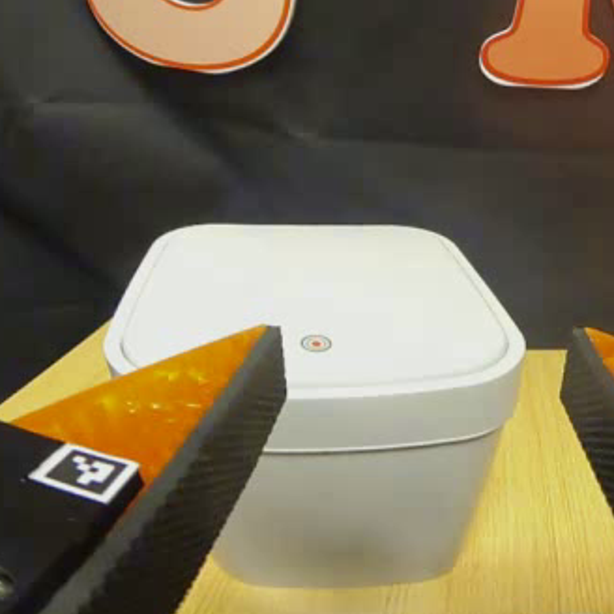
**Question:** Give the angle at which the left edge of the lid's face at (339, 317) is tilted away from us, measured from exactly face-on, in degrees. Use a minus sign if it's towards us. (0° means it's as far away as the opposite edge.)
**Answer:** 2

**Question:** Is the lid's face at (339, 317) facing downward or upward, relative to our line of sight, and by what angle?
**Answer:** 56 degrees up.

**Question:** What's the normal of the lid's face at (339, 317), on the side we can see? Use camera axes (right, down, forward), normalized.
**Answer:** (-0.04, -0.84, -0.54)

